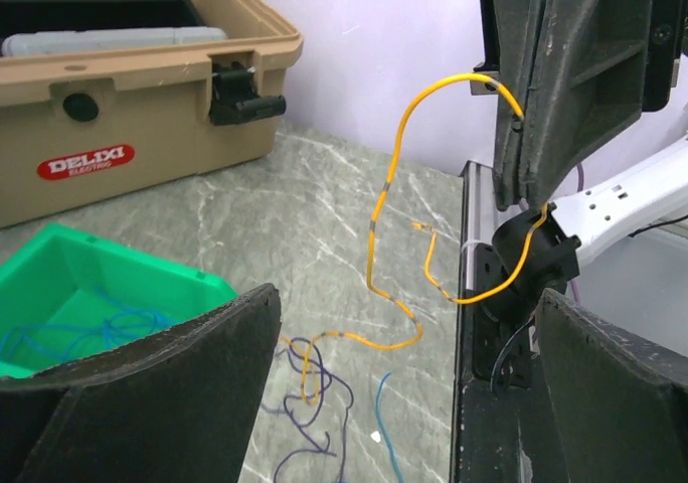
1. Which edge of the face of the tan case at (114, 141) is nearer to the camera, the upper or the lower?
the upper edge
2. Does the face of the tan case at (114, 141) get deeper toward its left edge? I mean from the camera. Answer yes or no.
no
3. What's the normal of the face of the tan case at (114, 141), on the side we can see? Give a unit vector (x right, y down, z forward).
[0.59, 0.73, -0.35]
